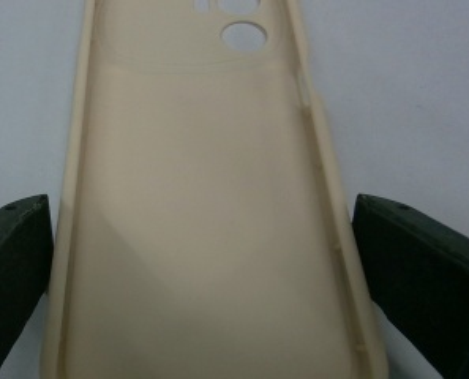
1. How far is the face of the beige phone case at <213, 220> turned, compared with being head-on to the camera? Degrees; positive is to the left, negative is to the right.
-5
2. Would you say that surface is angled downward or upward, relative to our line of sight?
upward
